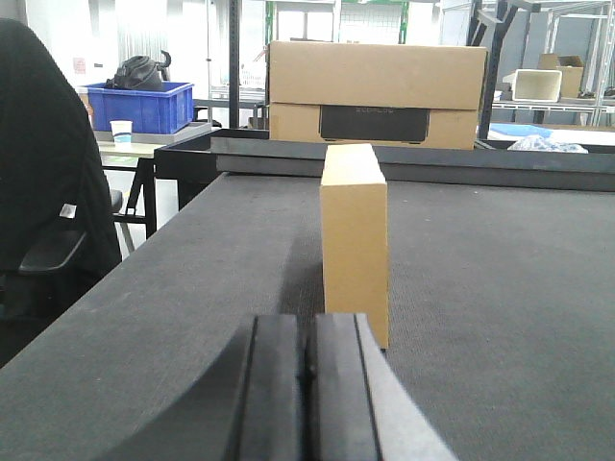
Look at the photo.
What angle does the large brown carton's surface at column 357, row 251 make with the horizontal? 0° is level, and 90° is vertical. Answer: 89 degrees
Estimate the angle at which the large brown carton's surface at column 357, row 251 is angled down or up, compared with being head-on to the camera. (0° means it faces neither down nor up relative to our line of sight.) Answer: Down by 21 degrees
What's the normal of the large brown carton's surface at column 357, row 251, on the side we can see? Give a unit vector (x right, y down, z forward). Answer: [0.01, 0.31, -0.95]
